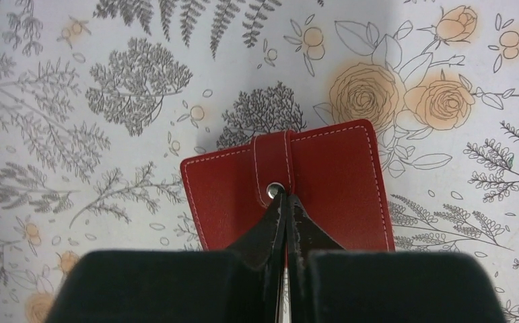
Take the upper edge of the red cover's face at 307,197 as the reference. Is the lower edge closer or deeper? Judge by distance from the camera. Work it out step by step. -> Normal (right, down, forward): x=-0.22, y=0.10, z=-0.97
Result: Deeper
